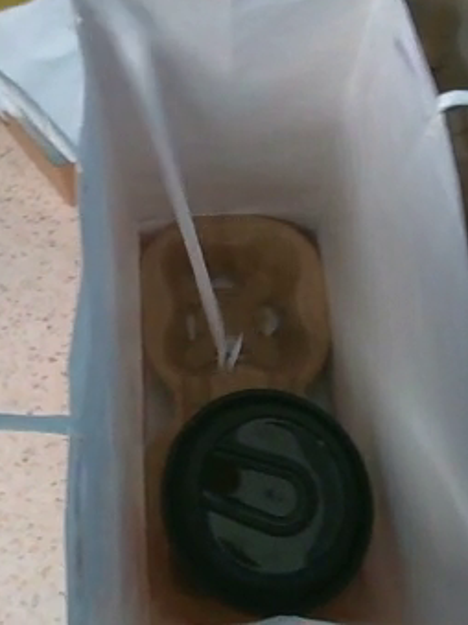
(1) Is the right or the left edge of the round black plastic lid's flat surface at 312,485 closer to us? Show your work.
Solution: Normal (right, down, forward): (0.13, -0.29, -0.95)
Result: the left edge
